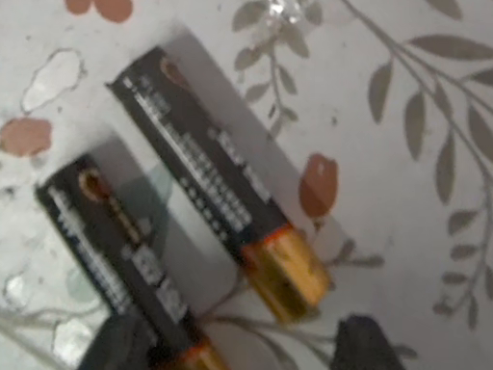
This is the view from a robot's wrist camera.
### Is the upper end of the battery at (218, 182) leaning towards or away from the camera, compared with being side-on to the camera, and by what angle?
5° towards the camera

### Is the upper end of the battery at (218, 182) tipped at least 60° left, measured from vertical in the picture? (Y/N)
N

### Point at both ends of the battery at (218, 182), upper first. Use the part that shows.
(132, 63) and (312, 311)

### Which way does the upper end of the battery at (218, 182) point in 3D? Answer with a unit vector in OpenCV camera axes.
[-0.63, -0.77, -0.11]

